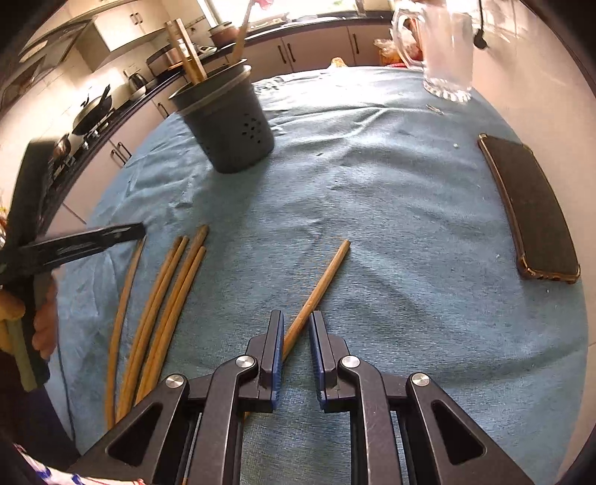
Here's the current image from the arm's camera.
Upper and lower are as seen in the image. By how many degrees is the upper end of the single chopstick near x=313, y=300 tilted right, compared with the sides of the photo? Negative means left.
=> 31
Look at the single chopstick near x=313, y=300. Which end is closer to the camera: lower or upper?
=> lower
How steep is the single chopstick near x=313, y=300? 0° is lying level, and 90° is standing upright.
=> 2 degrees
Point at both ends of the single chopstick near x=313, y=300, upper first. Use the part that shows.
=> x=348, y=240 and x=277, y=358
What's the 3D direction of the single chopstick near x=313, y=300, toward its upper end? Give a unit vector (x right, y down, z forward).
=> x=0.52, y=-0.77, z=0.37
